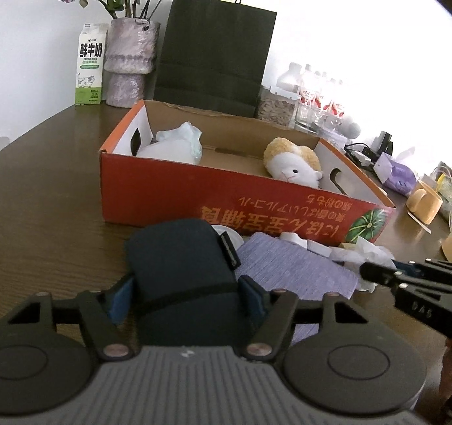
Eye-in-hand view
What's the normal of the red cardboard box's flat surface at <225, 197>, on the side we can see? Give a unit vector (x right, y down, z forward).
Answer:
(0.12, 0.64, -0.76)
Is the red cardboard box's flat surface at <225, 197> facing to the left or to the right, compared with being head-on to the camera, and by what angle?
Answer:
Right by 9°.
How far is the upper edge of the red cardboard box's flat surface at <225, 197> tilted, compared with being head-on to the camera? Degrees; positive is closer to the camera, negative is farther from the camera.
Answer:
37
